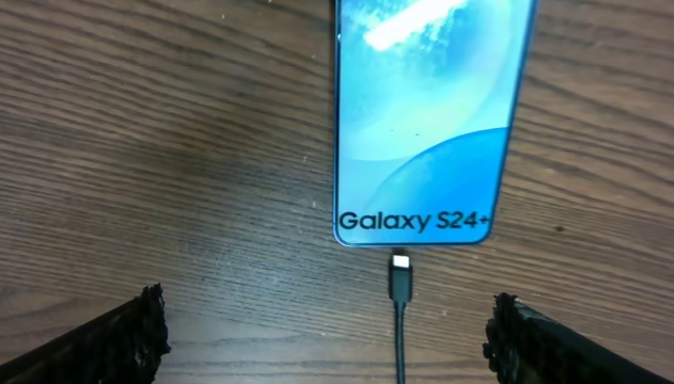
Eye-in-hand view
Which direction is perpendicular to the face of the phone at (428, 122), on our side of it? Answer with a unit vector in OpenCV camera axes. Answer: [0.03, 0.35, -0.94]
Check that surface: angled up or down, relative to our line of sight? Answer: Down.
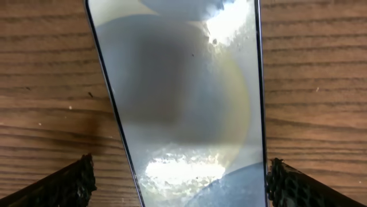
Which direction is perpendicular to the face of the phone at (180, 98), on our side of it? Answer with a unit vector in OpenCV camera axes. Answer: [0.02, 0.25, -0.97]
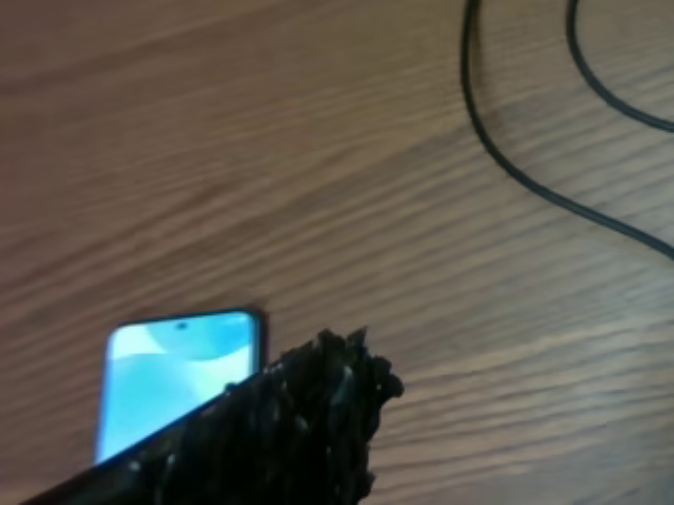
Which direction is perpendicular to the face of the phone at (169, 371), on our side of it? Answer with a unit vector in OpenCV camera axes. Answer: [-0.50, -0.11, -0.86]
